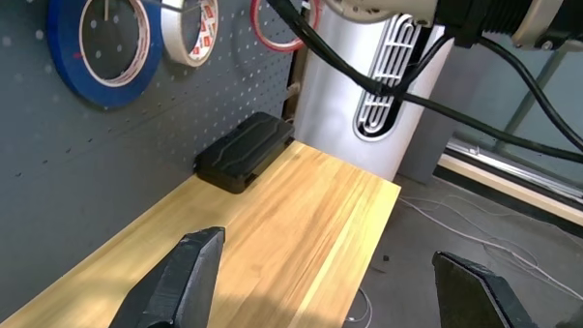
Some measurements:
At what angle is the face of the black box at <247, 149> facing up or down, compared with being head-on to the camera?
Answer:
55 deg up
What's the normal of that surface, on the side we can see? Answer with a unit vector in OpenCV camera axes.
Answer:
[0.23, -0.78, -0.58]
